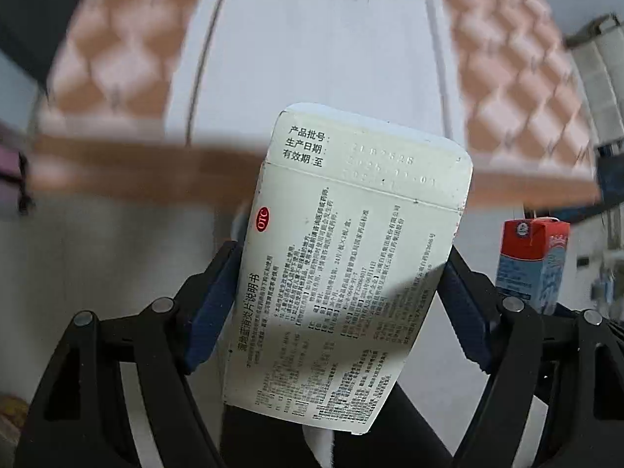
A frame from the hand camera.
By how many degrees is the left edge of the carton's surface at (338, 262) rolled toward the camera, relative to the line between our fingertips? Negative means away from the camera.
0
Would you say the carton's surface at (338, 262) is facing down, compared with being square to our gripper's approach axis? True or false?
False.
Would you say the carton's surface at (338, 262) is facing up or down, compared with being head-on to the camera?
Down.
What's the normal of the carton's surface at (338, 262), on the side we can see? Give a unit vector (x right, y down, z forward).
[-0.06, 0.29, -0.96]
